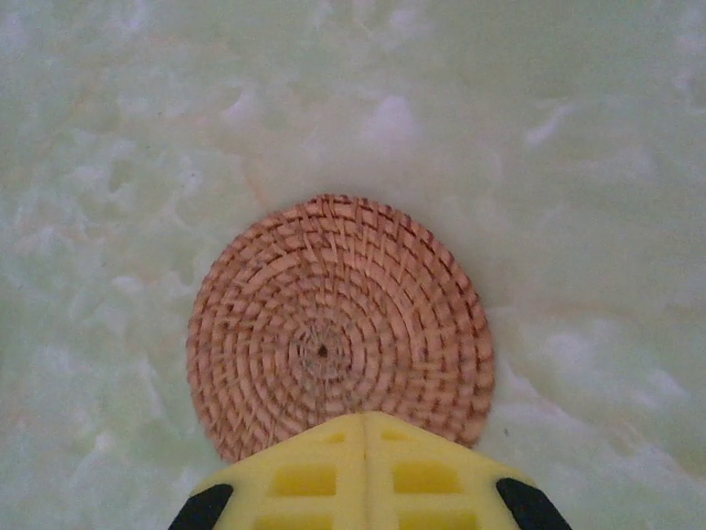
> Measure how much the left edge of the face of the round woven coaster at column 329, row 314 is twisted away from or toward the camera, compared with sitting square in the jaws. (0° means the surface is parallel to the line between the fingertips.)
13 degrees away.
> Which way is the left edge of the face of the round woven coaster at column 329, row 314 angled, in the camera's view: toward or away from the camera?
Away.
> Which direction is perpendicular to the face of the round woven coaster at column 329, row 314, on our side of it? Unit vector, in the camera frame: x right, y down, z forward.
[-0.25, -0.07, -0.97]
